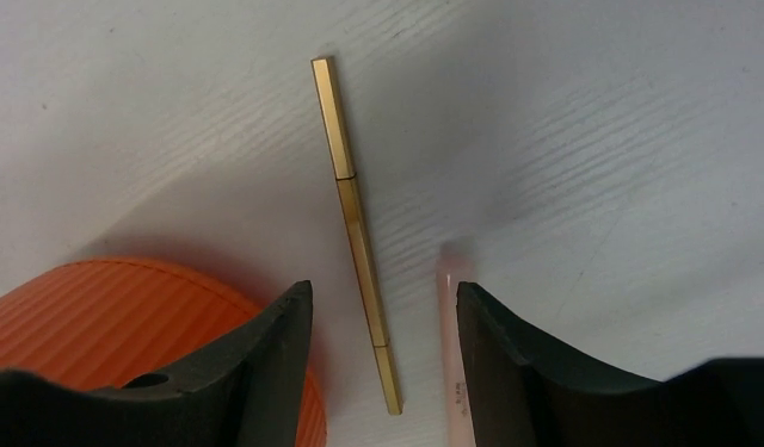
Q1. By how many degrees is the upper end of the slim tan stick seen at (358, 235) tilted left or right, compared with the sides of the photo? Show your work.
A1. Ends: upper (320, 57); lower (396, 415)
Result: 12 degrees left

